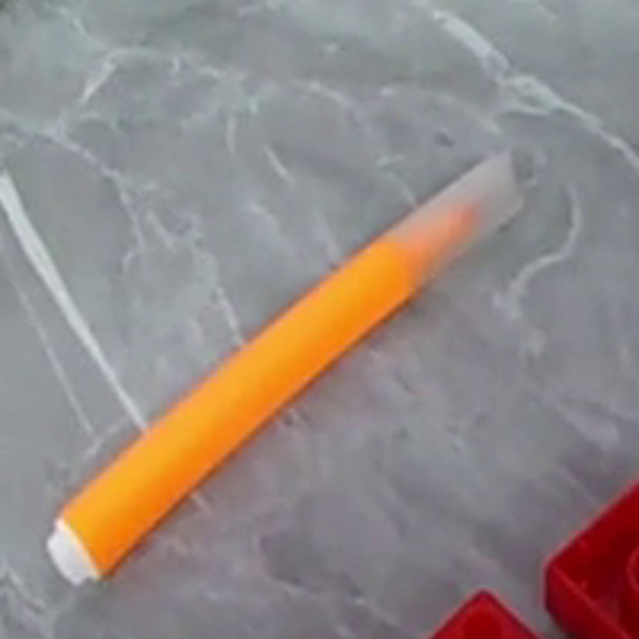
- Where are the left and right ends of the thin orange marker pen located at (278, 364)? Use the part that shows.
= (59, 570) and (520, 174)
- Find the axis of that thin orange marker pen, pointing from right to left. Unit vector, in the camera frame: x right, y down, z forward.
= x=-0.76, y=0.56, z=-0.34
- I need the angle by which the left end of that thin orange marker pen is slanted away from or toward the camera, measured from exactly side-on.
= 18° toward
